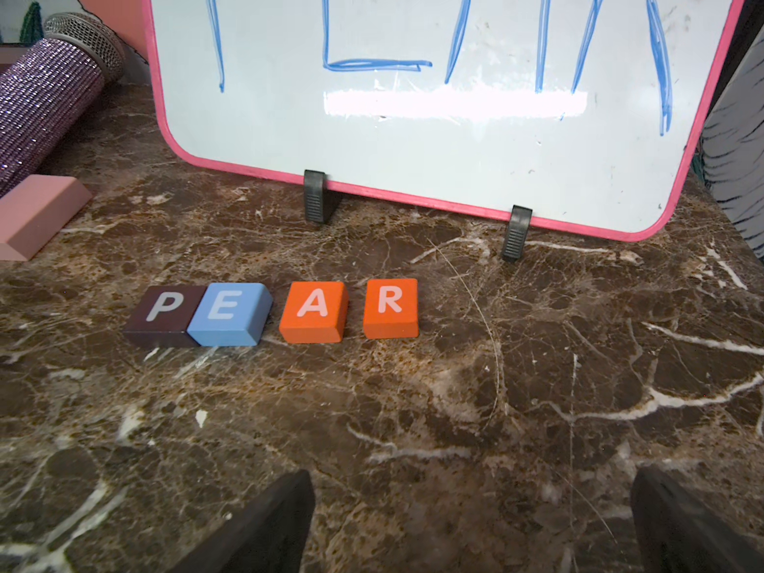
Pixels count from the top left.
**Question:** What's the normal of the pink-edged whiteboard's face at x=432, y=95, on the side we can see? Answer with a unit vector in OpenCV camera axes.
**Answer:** (-0.30, 0.27, -0.92)

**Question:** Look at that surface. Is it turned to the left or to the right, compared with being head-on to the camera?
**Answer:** To the left.

